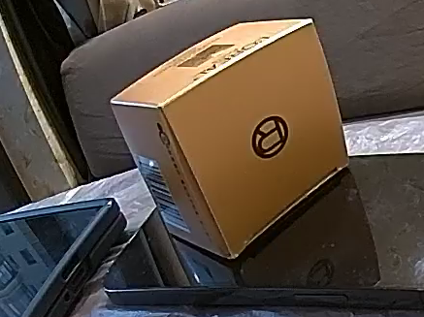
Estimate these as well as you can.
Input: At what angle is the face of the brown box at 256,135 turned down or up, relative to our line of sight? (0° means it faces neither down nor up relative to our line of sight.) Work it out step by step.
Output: Normal (right, down, forward): (0.50, 0.17, -0.85)
Result: down by 11°
